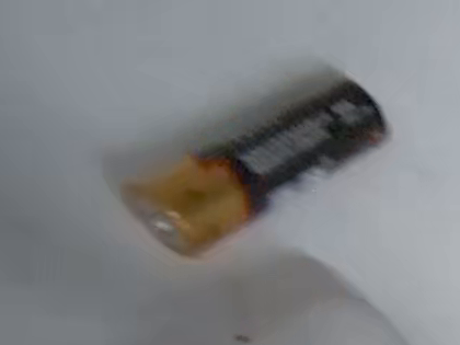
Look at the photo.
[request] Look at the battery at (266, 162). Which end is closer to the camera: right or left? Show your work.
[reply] Ends: right (374, 100); left (149, 229)
Axis, left to right (right, down, forward): x=0.73, y=-0.53, z=0.44
Result: The left end.
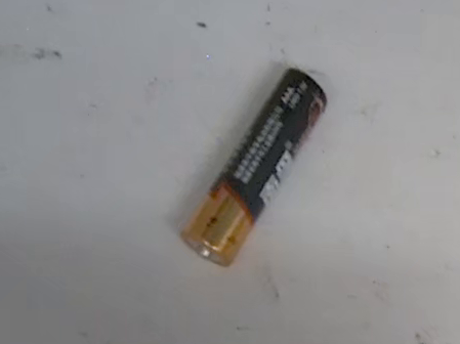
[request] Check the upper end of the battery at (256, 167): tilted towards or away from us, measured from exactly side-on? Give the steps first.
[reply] Ends: upper (312, 78); lower (201, 255)
Axis, lower to upper (right, down, forward): x=0.54, y=-0.78, z=0.32
Result: Away from us.
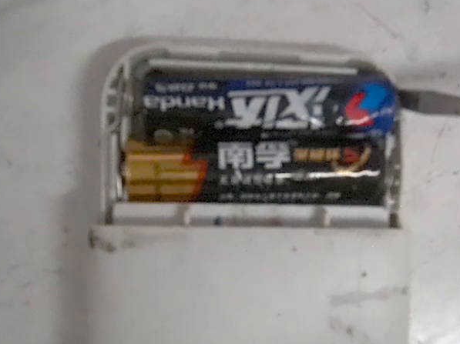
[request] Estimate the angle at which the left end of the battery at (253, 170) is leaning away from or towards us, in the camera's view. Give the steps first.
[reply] Ends: left (122, 178); right (385, 162)
Axis, right to left (right, down, forward): x=-1.00, y=0.06, z=-0.05
Result: 6 degrees towards us.
